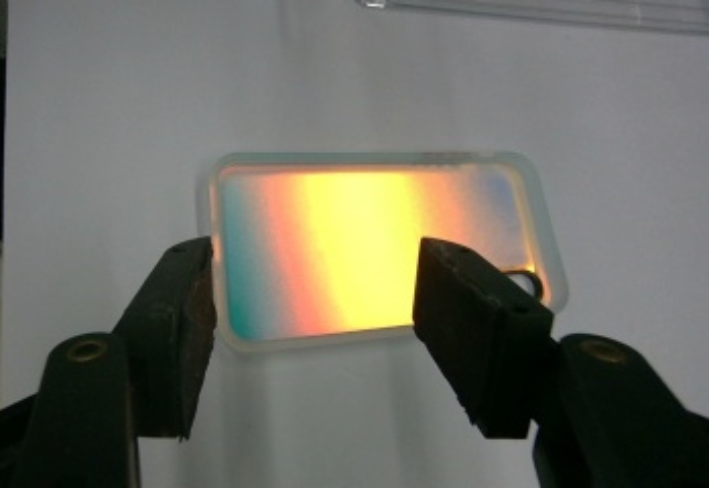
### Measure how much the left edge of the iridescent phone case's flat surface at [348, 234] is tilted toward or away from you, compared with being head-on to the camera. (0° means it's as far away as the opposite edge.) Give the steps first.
Normal (right, down, forward): (0.36, -0.23, -0.91)
Result: toward me by 21°

